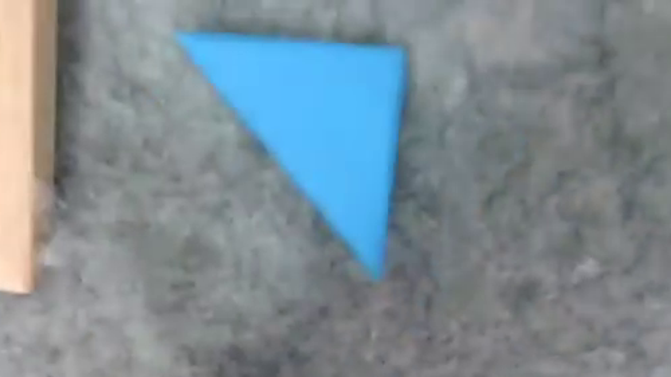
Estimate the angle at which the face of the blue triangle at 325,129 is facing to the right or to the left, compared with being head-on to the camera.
left by 1 degree
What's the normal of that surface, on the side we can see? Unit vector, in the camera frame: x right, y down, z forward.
(0.00, 0.03, -1.00)
